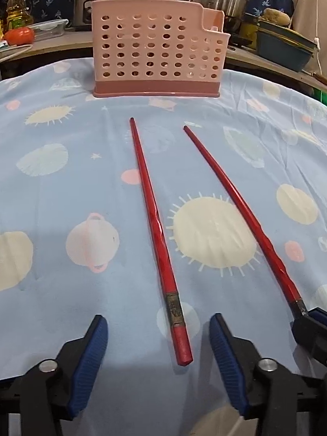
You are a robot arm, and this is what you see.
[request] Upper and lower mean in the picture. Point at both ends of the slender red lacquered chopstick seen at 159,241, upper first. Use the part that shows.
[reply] 131,118 and 185,365
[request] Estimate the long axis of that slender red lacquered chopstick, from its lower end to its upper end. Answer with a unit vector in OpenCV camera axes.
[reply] [-0.19, -0.76, 0.62]
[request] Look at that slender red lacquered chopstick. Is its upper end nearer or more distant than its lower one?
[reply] More distant.
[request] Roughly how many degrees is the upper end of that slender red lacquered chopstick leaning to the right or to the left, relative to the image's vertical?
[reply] Left by 12°.
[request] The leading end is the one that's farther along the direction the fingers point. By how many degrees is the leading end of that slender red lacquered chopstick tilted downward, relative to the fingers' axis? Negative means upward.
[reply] -44
